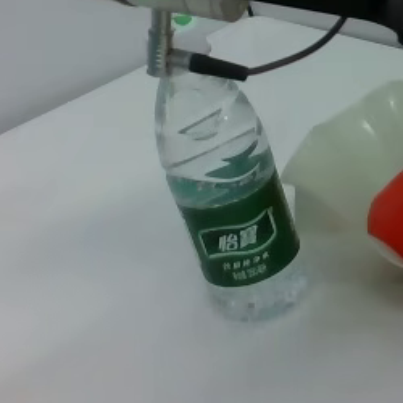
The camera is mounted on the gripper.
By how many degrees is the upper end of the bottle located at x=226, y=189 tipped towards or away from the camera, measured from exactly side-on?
22 degrees towards the camera
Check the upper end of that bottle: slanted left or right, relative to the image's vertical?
left
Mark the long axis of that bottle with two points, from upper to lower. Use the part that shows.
x=188, y=63 and x=265, y=319
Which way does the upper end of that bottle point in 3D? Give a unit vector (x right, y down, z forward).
[-0.28, -0.89, -0.37]
